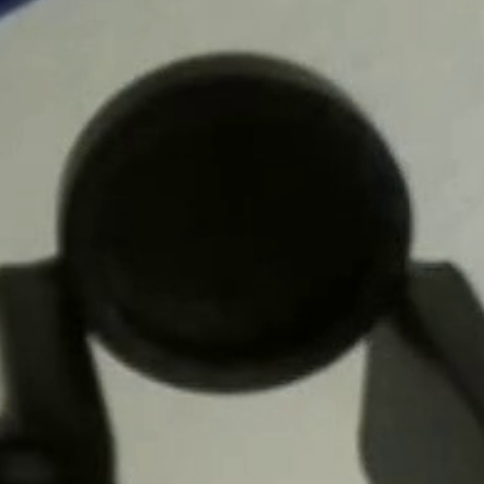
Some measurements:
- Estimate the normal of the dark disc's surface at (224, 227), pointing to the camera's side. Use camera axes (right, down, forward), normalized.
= x=0.10, y=0.01, z=-1.00
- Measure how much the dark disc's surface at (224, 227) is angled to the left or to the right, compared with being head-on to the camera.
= to the right by 5 degrees
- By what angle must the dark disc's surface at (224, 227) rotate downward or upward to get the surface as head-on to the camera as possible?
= 0 degrees
